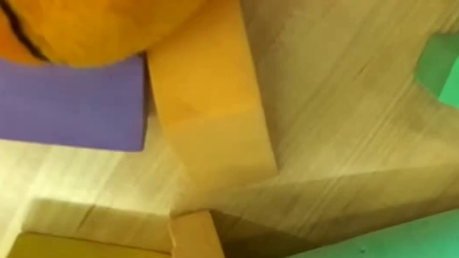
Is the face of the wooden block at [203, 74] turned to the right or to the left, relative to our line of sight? left
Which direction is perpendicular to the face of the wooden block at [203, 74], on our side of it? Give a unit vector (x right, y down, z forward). [-0.11, -0.06, -0.99]
